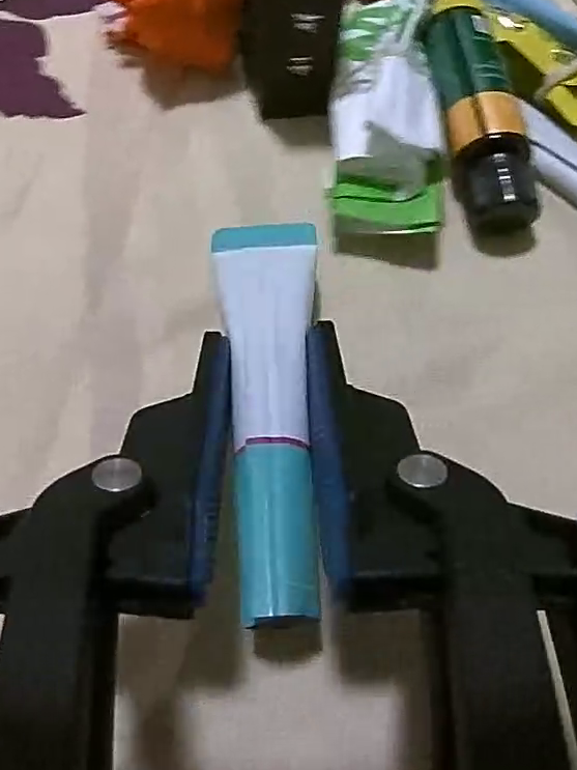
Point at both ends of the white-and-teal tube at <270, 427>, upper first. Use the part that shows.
<261, 225> and <280, 626>
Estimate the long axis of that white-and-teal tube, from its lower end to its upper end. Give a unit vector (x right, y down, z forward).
x=-0.06, y=-0.86, z=0.51
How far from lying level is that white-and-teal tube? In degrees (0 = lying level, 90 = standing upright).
7°
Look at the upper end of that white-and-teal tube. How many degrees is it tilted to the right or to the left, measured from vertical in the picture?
Left by 3°
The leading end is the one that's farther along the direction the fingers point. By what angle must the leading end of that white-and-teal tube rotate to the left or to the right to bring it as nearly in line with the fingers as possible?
Turn it right by 2°
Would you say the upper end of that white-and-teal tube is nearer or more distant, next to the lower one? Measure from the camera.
More distant
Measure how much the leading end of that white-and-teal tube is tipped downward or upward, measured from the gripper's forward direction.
Up by 27°
